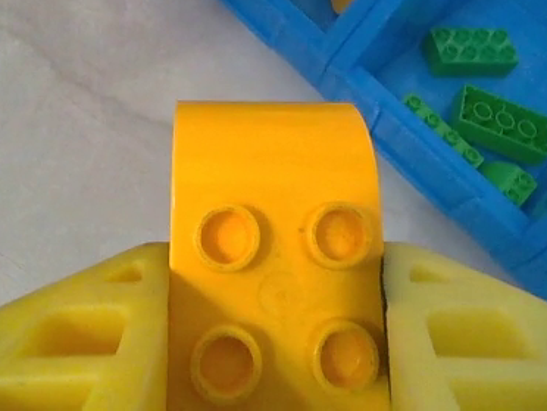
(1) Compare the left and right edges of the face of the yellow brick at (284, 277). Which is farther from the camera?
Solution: Right.
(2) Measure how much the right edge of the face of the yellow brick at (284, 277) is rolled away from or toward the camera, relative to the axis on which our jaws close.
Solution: 9 degrees away.
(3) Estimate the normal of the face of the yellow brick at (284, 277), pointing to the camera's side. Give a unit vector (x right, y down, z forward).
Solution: (0.16, -0.07, -0.98)
